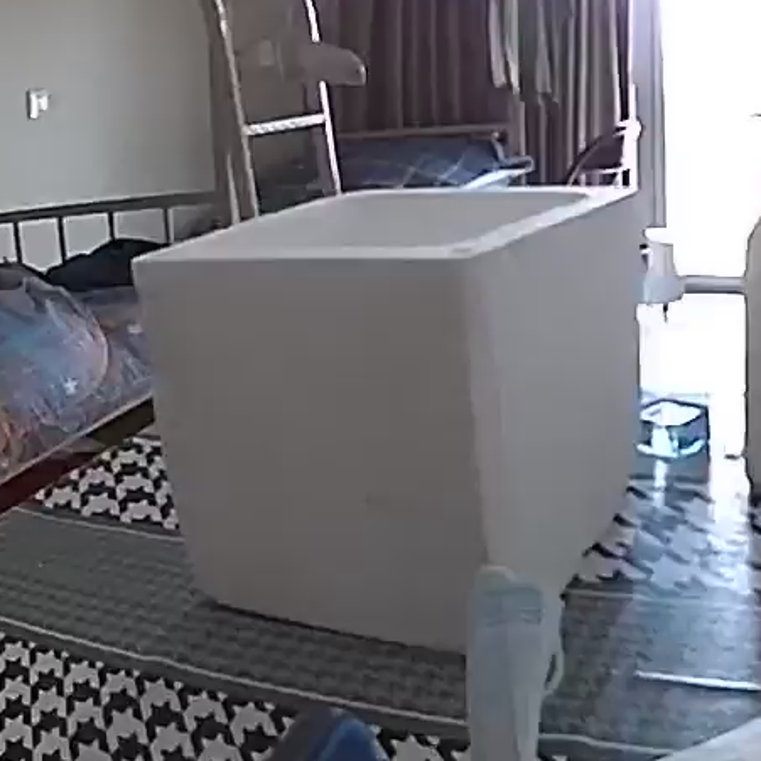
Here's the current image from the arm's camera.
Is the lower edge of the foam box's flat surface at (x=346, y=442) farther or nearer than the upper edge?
farther
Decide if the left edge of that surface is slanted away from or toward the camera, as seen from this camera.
away
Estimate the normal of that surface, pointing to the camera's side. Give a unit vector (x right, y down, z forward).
x=-0.53, y=0.30, z=-0.79
